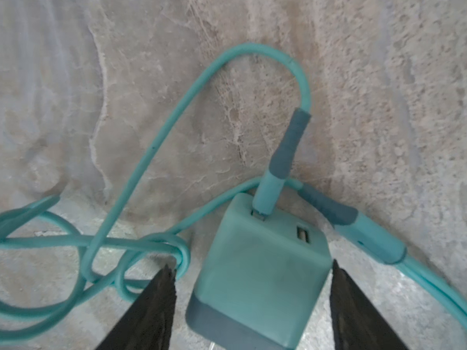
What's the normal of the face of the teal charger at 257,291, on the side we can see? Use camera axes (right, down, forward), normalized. x=-0.12, y=0.17, z=-0.98
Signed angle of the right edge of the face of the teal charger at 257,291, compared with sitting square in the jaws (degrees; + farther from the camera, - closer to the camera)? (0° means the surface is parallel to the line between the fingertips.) -4
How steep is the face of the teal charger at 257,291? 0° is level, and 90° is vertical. 8°
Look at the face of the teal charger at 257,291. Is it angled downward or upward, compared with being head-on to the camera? Down
